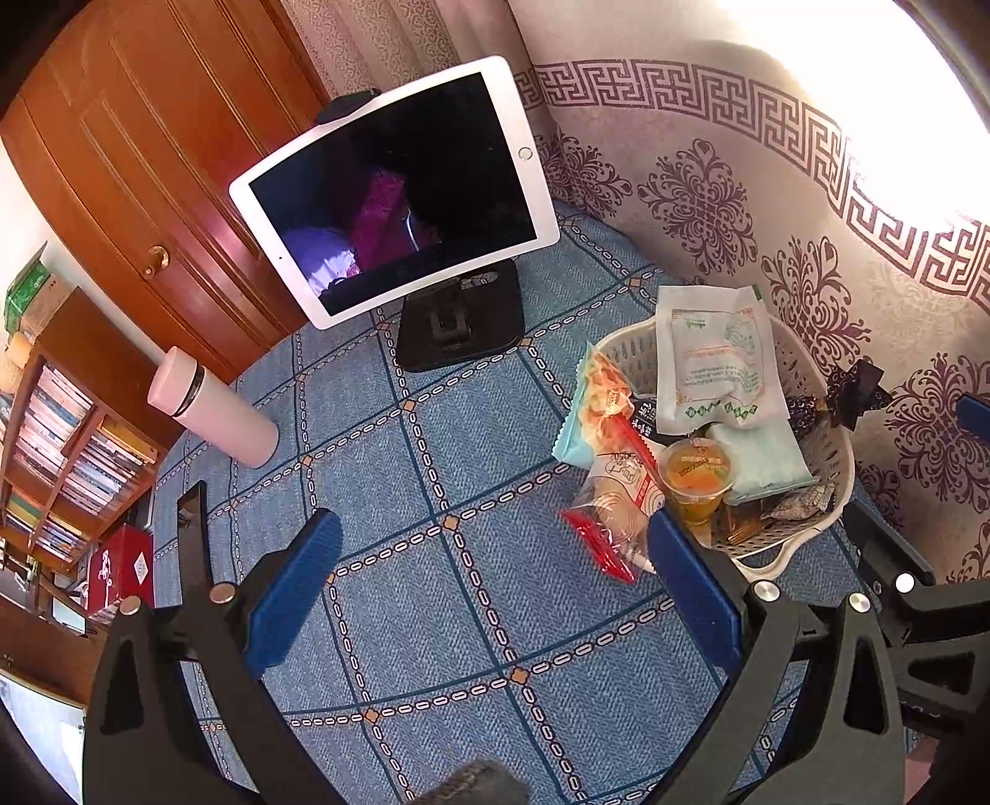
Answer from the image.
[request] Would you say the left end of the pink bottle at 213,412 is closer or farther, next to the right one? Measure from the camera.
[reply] Closer.
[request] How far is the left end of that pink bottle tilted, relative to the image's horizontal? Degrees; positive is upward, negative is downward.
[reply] 37
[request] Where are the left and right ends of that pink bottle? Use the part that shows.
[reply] 156,366 and 273,455
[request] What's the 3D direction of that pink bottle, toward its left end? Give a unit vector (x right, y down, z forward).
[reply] x=-0.25, y=-0.52, z=-0.82
